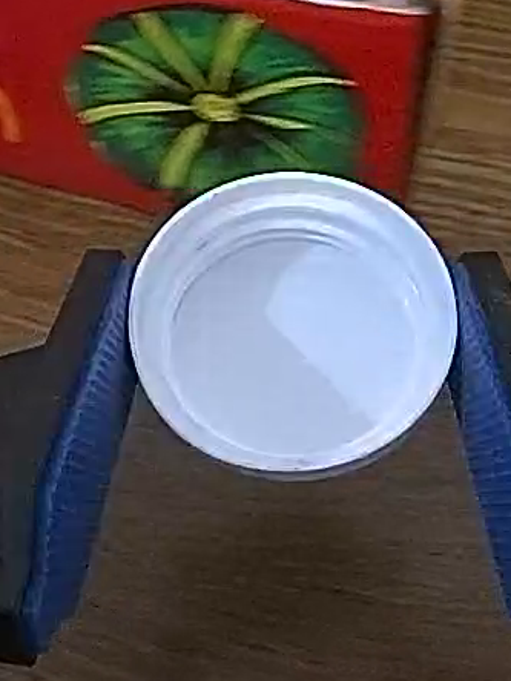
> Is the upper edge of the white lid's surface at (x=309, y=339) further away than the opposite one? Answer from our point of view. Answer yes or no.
yes
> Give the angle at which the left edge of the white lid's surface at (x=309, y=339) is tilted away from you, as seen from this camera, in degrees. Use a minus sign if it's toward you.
4
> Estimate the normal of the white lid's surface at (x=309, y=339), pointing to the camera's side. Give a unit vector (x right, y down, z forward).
x=-0.11, y=-0.36, z=-0.93
